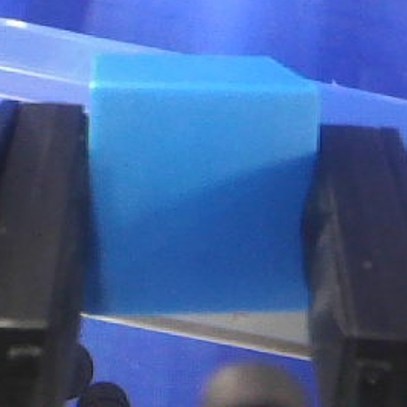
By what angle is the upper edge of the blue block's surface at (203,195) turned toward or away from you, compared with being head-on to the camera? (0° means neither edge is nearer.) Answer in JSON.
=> {"direction": "toward", "degrees": 34}
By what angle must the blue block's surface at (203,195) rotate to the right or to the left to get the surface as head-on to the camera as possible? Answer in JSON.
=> {"turn": "left", "degrees": 6}
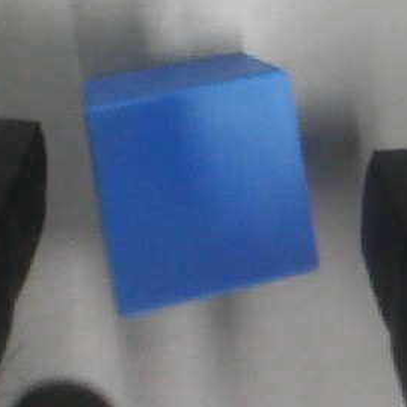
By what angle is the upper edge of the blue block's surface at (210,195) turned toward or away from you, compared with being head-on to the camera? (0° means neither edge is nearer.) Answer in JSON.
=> {"direction": "toward", "degrees": 13}
